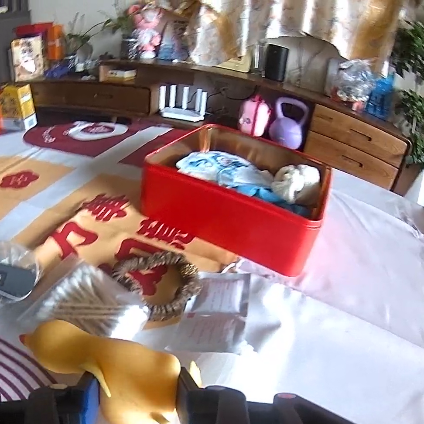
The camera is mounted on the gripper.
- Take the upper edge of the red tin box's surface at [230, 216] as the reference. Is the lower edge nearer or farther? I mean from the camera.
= farther
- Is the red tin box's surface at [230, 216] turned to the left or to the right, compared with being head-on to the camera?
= left
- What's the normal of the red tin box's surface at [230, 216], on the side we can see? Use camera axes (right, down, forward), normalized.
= (-0.38, 0.42, -0.82)
